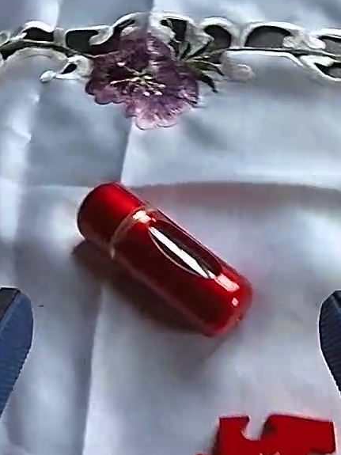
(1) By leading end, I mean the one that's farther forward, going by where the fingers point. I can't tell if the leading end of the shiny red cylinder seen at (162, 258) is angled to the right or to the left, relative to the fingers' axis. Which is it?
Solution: left
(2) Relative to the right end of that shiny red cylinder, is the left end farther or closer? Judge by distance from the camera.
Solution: farther
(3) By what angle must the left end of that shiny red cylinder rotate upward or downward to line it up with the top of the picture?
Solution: turn it down by 39°
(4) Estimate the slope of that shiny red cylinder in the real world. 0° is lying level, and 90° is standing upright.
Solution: 4°
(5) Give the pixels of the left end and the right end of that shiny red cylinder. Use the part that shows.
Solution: (87, 195) and (239, 319)
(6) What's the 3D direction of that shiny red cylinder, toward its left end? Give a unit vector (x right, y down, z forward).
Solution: [-0.74, -0.59, 0.31]
